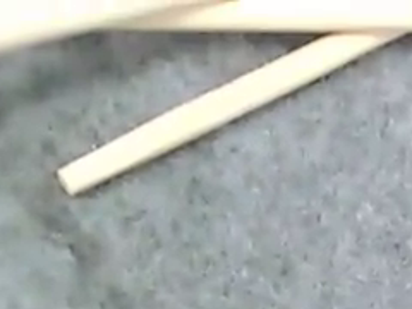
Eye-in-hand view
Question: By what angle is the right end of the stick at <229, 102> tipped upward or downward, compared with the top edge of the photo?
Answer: 26° up

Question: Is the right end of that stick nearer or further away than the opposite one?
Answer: further away

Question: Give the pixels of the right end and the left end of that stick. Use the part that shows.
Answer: <394, 22> and <61, 183>

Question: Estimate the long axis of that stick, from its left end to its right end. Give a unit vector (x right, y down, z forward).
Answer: (0.85, -0.45, 0.26)

